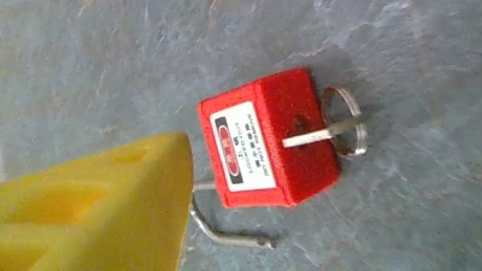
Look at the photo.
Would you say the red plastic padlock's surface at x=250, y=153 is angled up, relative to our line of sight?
no
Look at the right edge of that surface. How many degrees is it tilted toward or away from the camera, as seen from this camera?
toward the camera by 58°
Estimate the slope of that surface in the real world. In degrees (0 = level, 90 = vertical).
1°
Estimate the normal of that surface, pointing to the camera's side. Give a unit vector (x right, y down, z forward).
x=-0.82, y=0.27, z=-0.50
